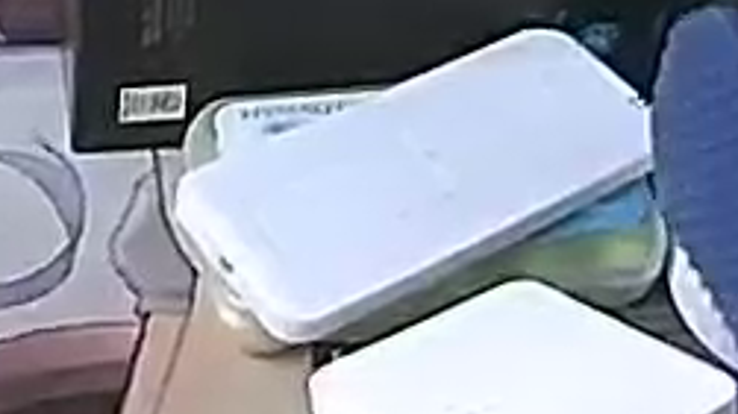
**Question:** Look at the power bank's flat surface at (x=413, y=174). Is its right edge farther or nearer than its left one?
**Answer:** Farther

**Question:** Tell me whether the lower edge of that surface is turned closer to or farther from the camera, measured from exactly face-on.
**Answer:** Closer to the camera

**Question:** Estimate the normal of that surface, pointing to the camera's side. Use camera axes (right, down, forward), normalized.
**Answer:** x=0.11, y=-0.67, z=-0.74

